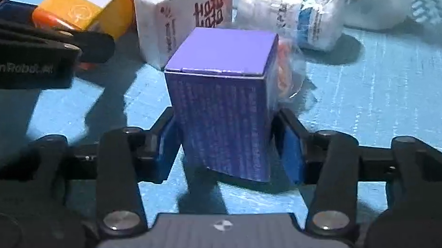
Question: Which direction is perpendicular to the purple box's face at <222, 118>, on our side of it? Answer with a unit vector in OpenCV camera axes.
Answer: [-0.30, 0.60, -0.74]

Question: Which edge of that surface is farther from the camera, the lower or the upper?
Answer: lower

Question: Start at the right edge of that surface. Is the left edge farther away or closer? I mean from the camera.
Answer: farther away

